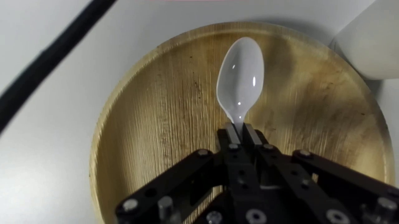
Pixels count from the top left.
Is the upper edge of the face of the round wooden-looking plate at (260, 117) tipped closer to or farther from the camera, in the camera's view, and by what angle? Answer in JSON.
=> {"direction": "closer", "degrees": 4}
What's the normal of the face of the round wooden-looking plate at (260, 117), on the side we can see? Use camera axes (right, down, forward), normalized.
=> (-0.05, 0.04, -1.00)
